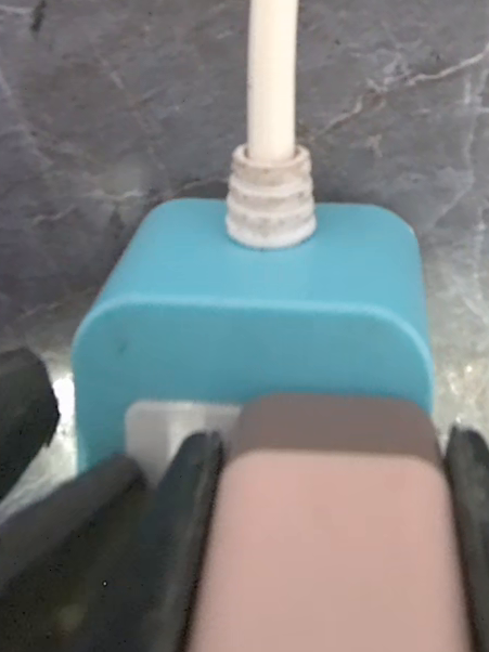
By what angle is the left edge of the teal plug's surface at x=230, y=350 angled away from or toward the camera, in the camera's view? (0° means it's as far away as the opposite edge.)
away by 11°
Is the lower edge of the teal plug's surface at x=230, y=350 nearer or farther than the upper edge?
farther
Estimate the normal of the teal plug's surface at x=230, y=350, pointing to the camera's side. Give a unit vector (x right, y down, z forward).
x=-0.16, y=0.42, z=-0.90
